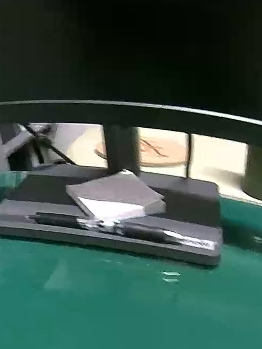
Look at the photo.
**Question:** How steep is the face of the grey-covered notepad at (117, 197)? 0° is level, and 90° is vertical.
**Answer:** 6 degrees

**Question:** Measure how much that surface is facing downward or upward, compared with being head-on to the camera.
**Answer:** 61 degrees up

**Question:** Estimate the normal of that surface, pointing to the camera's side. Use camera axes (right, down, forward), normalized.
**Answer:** x=-0.02, y=-0.90, z=-0.43

